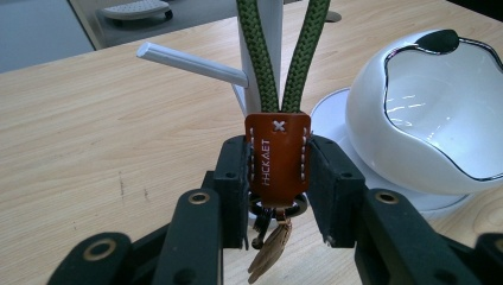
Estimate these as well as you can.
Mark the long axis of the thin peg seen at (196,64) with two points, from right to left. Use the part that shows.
(249,79) and (137,48)
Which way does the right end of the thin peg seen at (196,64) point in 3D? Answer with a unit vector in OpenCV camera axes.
[0.74, 0.05, 0.67]
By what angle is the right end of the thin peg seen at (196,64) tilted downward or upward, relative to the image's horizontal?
16 deg down.
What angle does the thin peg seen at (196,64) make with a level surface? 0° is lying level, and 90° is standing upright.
34 deg.
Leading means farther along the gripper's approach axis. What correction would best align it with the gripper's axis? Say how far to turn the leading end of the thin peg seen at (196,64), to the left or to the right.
Turn it 50 deg left.
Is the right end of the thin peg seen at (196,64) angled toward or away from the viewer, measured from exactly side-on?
Away.
